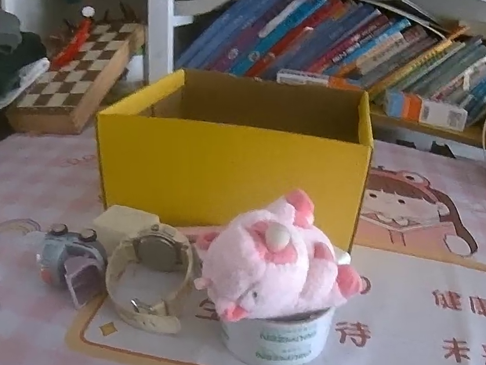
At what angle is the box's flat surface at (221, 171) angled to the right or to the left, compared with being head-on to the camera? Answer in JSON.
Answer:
{"direction": "left", "degrees": 17}
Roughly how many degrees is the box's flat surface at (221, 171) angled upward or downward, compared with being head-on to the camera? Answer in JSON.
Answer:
{"direction": "down", "degrees": 24}
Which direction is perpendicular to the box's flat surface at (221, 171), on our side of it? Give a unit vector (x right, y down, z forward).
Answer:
(-0.23, 0.42, -0.88)
